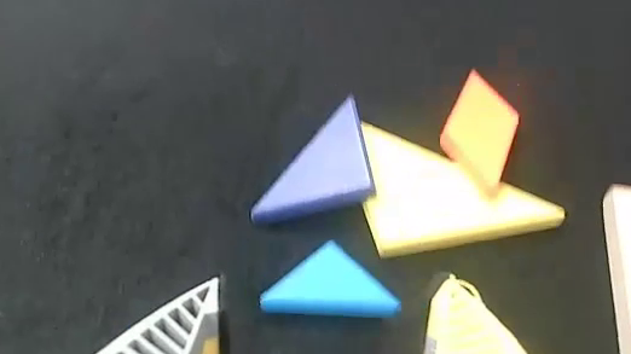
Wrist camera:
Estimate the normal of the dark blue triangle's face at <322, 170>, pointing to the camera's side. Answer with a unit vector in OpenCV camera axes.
x=-0.17, y=-0.52, z=-0.84
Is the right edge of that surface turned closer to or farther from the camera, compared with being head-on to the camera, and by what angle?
11 degrees closer
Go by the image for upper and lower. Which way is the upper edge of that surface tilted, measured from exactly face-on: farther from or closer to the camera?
Farther
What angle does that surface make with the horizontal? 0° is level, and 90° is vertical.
12 degrees
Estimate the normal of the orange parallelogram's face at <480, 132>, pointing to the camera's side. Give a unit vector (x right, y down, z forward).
x=0.04, y=-0.69, z=-0.72
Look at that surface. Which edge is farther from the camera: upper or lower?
Upper
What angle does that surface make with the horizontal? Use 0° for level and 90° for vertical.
7 degrees
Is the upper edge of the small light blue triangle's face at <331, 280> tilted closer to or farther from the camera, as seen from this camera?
Farther
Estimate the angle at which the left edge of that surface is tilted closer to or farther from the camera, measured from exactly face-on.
2 degrees closer
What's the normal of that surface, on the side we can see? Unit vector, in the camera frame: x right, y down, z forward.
x=0.01, y=-0.56, z=-0.83
